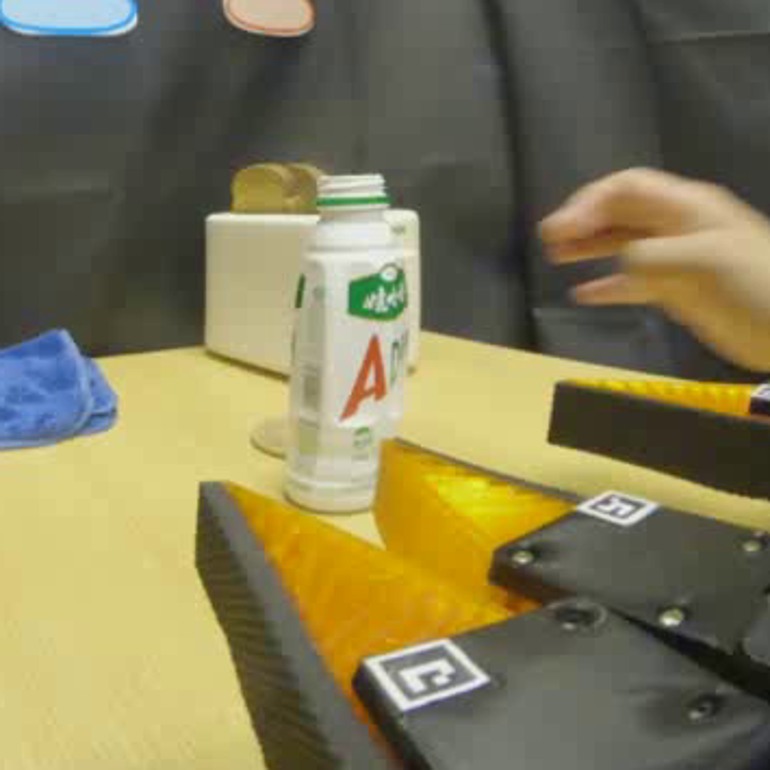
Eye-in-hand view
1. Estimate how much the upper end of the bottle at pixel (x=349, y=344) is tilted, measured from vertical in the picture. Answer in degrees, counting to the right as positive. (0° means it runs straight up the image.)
5
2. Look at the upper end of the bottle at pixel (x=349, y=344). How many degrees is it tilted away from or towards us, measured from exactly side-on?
towards us by 14 degrees
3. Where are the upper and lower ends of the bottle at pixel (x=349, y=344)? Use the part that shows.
(x=354, y=174) and (x=327, y=512)
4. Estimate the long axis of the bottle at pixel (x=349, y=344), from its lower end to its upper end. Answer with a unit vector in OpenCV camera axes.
x=0.07, y=-0.95, z=-0.29
